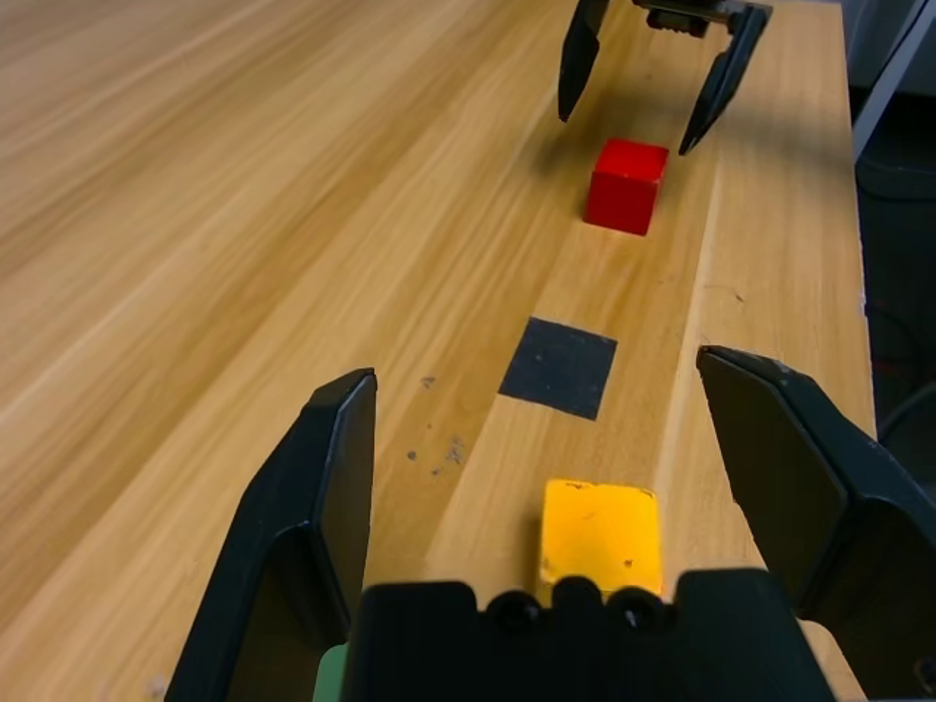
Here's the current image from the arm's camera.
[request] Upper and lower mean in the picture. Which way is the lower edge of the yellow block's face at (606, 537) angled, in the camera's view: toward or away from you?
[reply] Toward.
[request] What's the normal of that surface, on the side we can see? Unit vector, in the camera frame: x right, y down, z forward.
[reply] [-0.01, -0.65, -0.76]
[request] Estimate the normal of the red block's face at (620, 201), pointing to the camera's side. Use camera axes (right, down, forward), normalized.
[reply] [-0.39, 0.67, -0.63]
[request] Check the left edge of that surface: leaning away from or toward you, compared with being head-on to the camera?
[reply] Away.
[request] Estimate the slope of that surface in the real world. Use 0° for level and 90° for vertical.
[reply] 86°.
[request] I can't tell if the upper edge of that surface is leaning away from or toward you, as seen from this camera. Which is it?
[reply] Toward.
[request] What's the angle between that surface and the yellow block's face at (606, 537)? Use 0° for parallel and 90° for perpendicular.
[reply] 87°.
